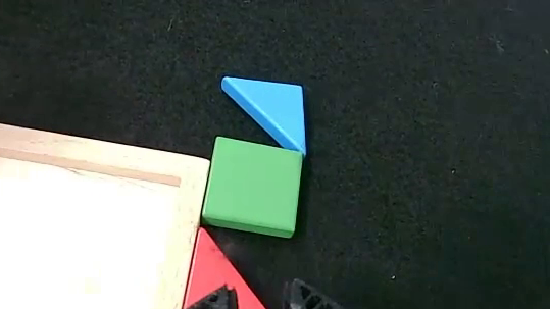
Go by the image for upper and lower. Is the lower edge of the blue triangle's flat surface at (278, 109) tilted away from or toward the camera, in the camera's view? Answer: Toward.
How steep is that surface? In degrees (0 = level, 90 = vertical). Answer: 2°.
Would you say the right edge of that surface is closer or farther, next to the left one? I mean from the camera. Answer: Farther.
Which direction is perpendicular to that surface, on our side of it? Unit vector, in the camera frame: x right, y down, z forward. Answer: x=0.16, y=-0.49, z=-0.86
